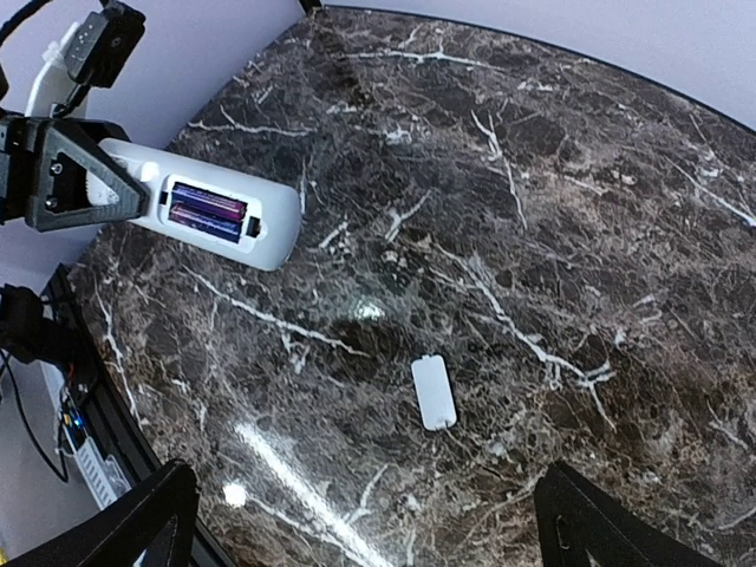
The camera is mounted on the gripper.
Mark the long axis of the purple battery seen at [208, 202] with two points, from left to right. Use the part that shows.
[172, 190] and [245, 214]
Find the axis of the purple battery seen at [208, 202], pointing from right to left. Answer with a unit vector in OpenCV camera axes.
(-0.94, -0.34, 0.03)
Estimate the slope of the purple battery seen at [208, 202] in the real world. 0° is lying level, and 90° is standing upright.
22 deg
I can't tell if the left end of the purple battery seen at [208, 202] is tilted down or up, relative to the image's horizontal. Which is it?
Up
